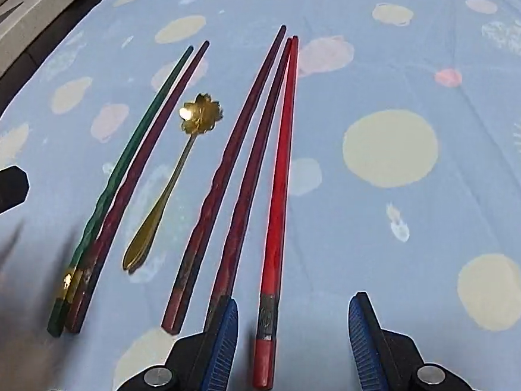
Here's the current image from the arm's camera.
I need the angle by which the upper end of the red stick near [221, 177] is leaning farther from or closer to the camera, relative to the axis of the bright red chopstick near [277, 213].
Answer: Closer by 4 degrees
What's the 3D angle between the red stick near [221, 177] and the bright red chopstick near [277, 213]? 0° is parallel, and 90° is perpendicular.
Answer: 8 degrees
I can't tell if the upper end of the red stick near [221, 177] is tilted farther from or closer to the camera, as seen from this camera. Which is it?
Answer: Farther
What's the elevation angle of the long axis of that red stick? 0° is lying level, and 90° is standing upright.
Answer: 1 degree
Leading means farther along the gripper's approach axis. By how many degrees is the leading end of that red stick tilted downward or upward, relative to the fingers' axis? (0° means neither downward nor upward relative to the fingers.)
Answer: Up by 44 degrees
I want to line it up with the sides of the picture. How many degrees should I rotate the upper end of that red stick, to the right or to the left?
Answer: Turn it left by 21 degrees
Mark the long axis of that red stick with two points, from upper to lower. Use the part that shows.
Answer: [284, 26] and [169, 333]
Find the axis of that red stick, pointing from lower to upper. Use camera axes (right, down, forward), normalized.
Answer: (0.24, -0.81, 0.53)
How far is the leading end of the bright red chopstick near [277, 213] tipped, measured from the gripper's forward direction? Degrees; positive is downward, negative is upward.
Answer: -43
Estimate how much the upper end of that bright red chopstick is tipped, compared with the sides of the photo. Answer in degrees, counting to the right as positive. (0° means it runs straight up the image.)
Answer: 6
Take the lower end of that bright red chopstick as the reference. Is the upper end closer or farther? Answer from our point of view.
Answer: Farther
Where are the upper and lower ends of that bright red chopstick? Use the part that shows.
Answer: [296, 36] and [261, 390]
